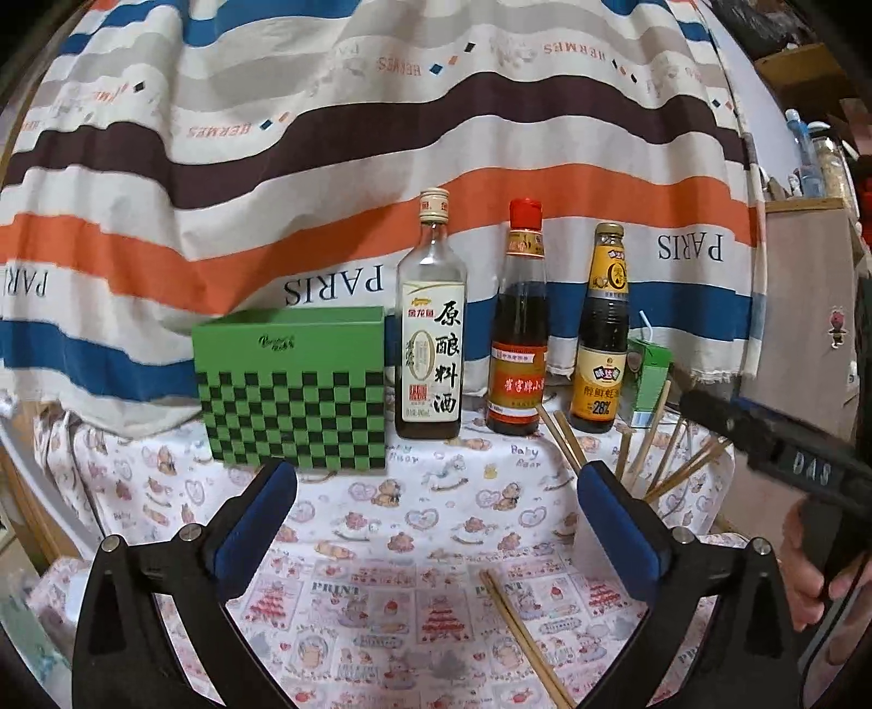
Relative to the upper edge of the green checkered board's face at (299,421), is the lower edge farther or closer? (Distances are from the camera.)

Farther

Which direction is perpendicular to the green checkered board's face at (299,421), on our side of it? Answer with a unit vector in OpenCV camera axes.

(0.15, 0.24, -0.96)

